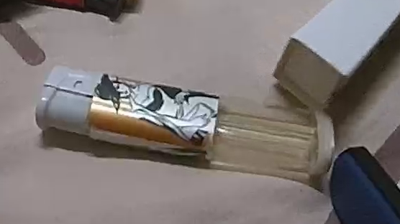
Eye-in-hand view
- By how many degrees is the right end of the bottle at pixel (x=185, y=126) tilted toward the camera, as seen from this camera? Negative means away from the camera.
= -14
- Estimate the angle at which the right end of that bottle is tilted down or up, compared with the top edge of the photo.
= Down by 12°.
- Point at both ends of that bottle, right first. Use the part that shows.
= (x=331, y=155) and (x=41, y=91)
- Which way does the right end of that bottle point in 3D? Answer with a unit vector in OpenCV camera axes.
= (0.95, 0.22, 0.24)
